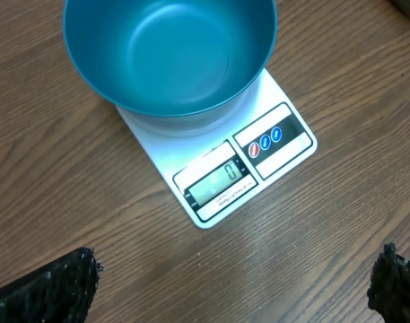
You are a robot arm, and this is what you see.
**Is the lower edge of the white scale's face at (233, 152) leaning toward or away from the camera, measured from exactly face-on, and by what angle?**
8 degrees toward

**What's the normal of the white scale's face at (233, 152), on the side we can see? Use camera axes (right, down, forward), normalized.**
[0.00, -0.10, -0.99]

